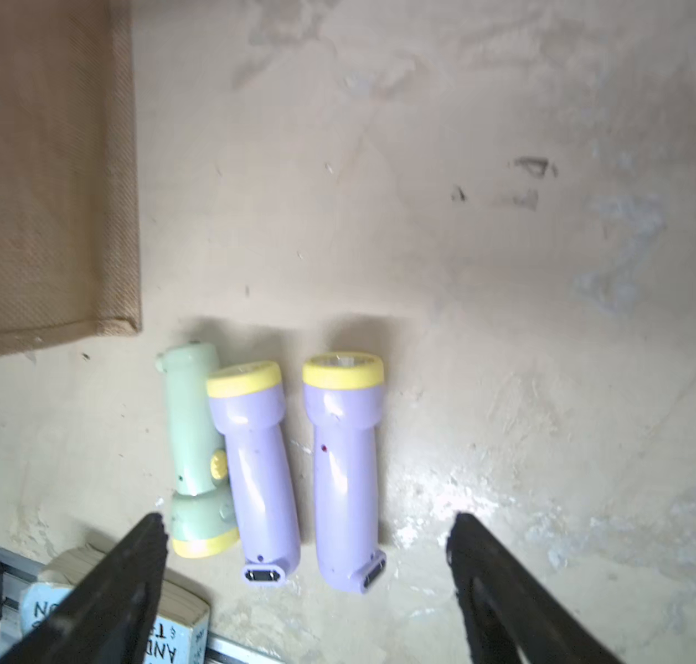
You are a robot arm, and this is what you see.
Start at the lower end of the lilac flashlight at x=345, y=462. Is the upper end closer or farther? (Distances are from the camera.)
Closer

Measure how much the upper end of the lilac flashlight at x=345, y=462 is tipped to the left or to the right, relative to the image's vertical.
2 degrees left

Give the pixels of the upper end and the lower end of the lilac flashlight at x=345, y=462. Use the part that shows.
x=341, y=352 and x=349, y=593

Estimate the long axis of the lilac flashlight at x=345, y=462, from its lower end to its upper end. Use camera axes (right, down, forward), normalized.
x=-0.03, y=-0.99, z=-0.17

